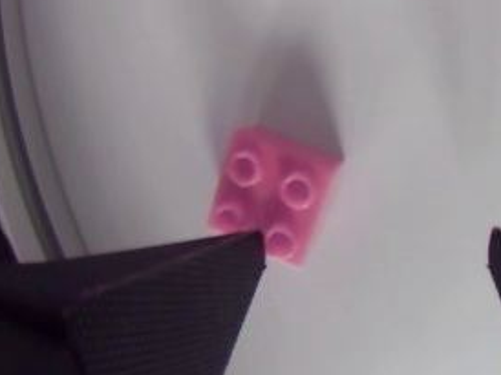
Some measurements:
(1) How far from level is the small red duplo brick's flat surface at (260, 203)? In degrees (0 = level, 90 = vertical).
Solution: 0°
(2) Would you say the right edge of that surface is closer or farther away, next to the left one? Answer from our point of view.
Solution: Closer
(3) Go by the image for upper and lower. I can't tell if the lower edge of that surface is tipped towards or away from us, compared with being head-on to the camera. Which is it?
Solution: Away from us
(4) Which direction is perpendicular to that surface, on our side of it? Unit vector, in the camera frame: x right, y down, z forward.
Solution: (-0.35, 0.22, -0.91)
